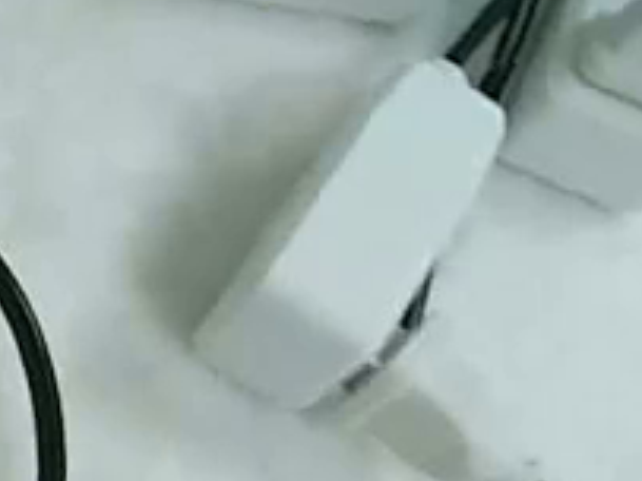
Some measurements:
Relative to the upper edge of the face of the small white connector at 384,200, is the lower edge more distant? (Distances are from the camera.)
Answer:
No.
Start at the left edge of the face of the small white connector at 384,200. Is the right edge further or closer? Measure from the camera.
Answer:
Further.
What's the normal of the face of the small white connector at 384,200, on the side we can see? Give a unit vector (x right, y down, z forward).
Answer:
[0.38, -0.38, -0.84]
